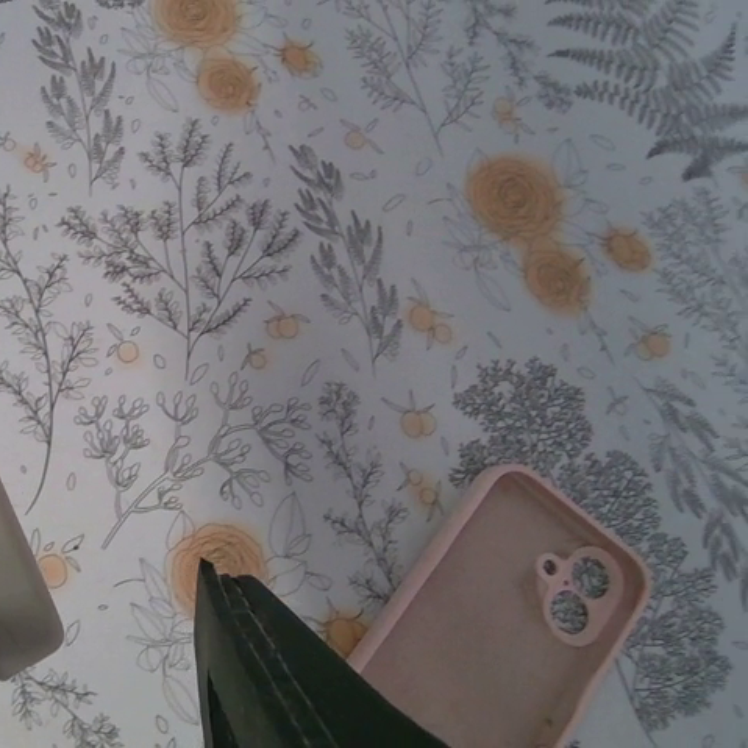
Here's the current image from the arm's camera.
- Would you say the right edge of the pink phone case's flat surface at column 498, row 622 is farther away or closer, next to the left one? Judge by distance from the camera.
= Farther away
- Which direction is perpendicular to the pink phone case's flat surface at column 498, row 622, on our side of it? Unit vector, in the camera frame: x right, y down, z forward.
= x=0.43, y=-0.23, z=-0.88
